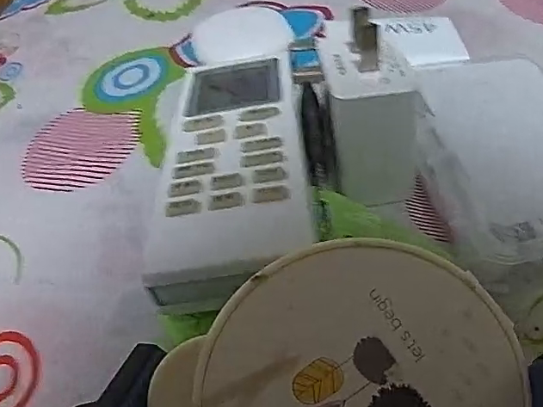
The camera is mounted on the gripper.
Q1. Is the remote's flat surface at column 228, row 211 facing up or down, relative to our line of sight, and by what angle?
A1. up by 44°

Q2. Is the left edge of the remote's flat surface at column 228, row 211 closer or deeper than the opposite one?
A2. deeper

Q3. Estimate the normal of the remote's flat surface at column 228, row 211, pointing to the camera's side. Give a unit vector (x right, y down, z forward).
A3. x=-0.14, y=-0.69, z=-0.71

